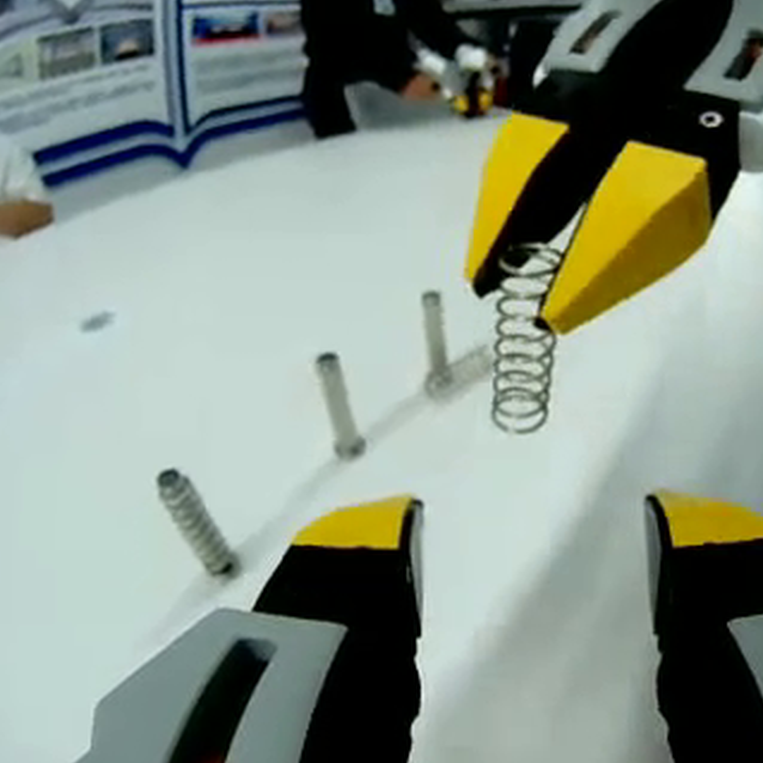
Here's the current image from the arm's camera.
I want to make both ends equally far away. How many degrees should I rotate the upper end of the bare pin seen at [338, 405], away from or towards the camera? Turn it 37 degrees away from the camera.
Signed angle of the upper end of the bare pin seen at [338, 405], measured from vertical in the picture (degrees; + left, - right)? 15
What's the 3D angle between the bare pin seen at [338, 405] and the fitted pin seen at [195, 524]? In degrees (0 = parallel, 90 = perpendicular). 1 degree.
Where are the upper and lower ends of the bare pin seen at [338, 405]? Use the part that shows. [325, 352] and [352, 458]
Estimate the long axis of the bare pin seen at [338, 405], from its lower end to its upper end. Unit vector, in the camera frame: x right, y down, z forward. (-0.14, -0.81, -0.57)
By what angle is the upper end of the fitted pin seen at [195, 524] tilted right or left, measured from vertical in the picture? 31 degrees left.
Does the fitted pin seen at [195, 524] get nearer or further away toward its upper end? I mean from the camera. Nearer.
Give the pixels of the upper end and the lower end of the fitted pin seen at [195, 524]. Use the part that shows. [165, 470] and [229, 576]
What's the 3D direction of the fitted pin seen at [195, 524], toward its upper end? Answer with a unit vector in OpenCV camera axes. (-0.13, -0.82, -0.56)
